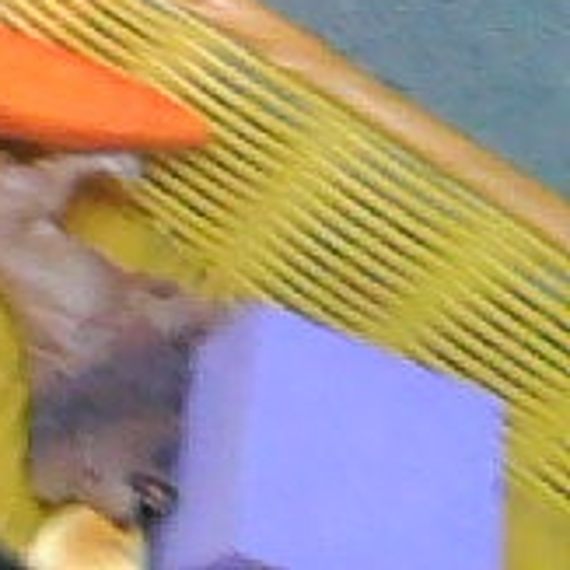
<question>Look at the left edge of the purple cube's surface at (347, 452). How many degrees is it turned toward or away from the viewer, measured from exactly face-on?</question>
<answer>29° toward</answer>
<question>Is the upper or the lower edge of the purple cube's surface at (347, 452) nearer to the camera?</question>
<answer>Lower</answer>
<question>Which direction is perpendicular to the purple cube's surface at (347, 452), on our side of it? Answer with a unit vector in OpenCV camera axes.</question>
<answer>(0.44, -0.34, -0.83)</answer>
